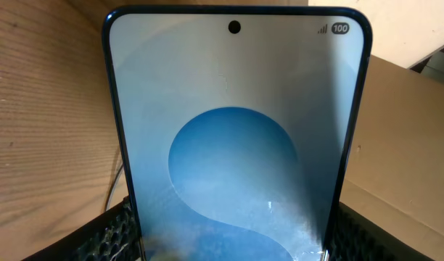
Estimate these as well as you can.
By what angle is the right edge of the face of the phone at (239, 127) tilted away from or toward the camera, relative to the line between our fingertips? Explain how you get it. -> Normal (right, down, forward): x=-0.09, y=0.34, z=-0.94
Line between the fingertips: x=1.00, y=0.01, z=-0.05
Result: 2 degrees toward
